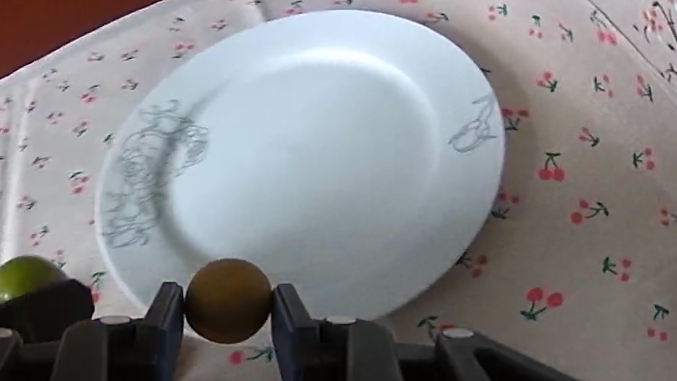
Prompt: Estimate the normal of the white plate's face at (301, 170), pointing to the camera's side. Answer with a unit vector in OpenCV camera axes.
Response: x=-0.19, y=-0.58, z=-0.79

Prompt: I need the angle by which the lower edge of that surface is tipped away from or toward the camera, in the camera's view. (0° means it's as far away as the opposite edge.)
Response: Toward by 39 degrees.

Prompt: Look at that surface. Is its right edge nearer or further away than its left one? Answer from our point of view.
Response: Nearer.

